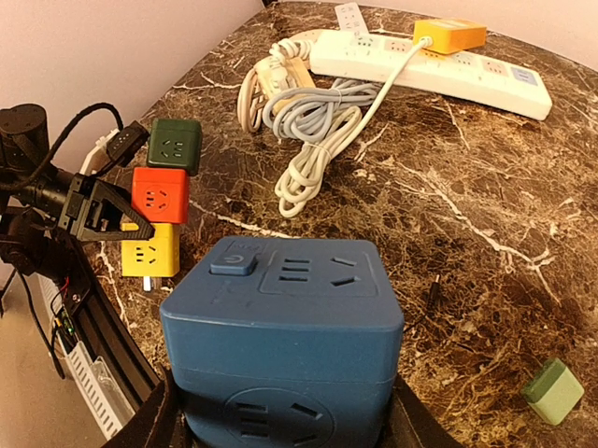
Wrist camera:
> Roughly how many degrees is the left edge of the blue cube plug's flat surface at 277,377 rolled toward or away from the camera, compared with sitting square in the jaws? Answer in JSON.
{"direction": "away", "degrees": 4}
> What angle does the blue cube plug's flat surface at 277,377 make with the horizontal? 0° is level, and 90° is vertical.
43°
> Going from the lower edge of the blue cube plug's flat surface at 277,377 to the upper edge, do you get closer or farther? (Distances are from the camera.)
closer
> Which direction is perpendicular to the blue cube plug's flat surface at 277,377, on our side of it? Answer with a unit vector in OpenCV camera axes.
x=-0.05, y=0.23, z=-0.97
